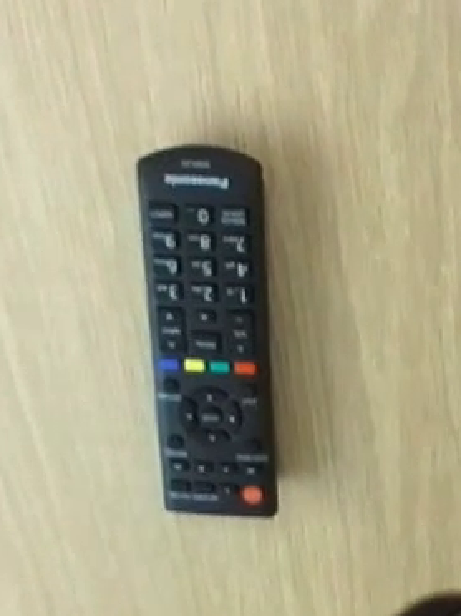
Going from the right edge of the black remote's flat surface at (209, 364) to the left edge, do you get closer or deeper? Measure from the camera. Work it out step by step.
Normal (right, down, forward): (-0.27, 0.27, -0.93)
Result: Deeper.
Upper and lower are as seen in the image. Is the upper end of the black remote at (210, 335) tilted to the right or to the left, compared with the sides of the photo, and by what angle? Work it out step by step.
Ends: upper (201, 146); lower (220, 519)
Result: Left by 3°.
